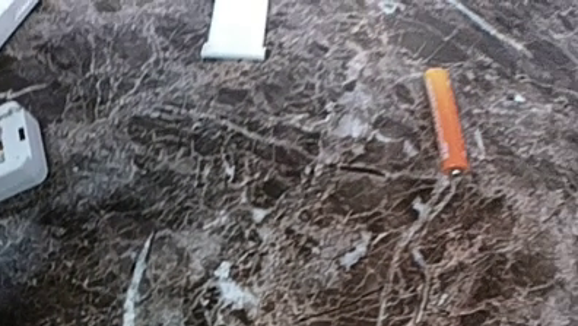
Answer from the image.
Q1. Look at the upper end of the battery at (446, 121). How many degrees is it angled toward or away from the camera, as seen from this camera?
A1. 29° away from the camera

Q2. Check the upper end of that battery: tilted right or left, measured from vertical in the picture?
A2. Left

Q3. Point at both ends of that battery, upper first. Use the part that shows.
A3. (434, 68) and (457, 174)

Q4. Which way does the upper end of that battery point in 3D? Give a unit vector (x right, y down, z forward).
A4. x=-0.05, y=-0.90, z=0.44

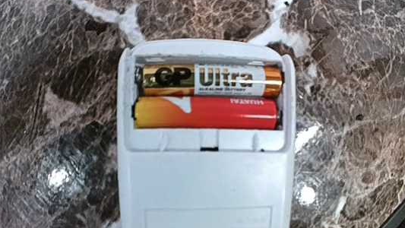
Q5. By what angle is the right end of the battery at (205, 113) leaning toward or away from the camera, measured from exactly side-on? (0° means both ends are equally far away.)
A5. 5° away from the camera

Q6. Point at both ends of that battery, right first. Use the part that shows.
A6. (277, 116) and (133, 112)

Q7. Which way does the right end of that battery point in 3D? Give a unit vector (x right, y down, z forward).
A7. x=1.00, y=0.02, z=0.07

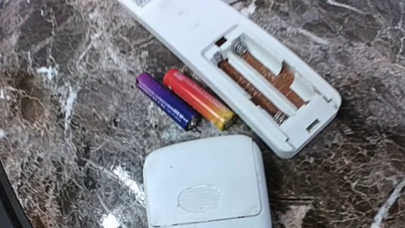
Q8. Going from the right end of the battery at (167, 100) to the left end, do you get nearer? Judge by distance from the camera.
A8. No

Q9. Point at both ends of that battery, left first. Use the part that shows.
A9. (138, 76) and (196, 125)

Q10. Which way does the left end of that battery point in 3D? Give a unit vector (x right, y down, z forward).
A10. x=-0.70, y=-0.59, z=0.40

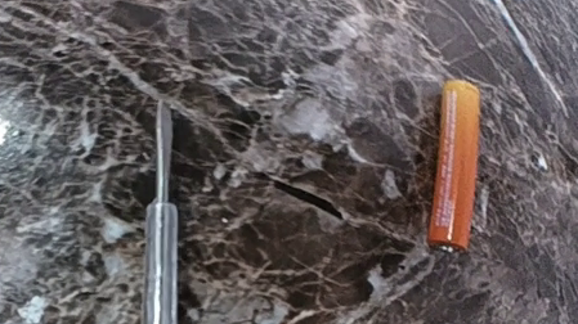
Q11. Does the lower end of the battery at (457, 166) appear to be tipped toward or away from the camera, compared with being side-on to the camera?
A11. Toward the camera

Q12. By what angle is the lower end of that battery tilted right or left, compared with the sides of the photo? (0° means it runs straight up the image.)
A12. 4° left

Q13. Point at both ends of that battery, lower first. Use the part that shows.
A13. (448, 250) and (460, 81)

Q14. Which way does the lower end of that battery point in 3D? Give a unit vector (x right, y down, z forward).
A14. x=-0.18, y=0.93, z=-0.32

